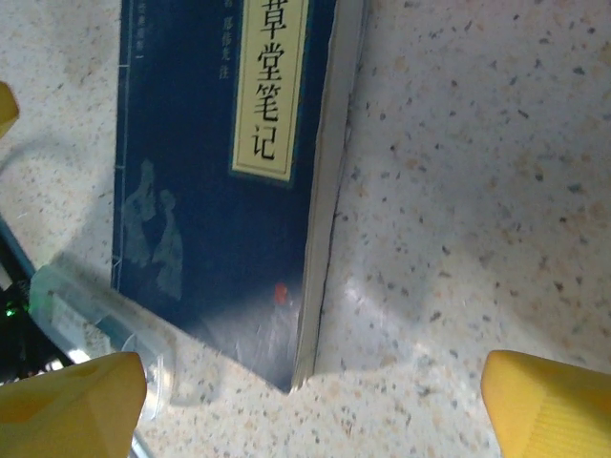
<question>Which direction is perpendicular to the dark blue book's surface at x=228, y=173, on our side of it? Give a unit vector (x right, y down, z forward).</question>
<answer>x=-0.60, y=0.10, z=-0.80</answer>
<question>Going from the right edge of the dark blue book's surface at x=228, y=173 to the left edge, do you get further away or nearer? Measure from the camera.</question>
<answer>further away</answer>
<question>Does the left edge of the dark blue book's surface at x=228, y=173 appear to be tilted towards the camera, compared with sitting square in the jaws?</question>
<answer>nope</answer>
